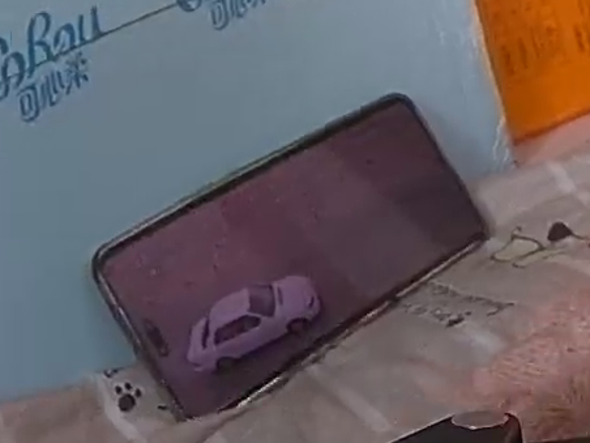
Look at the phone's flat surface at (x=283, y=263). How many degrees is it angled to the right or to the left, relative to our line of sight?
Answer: Right by 15 degrees
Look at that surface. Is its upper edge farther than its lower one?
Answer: Yep
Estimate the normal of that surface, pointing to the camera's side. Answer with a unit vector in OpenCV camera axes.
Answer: x=0.26, y=-0.34, z=-0.91
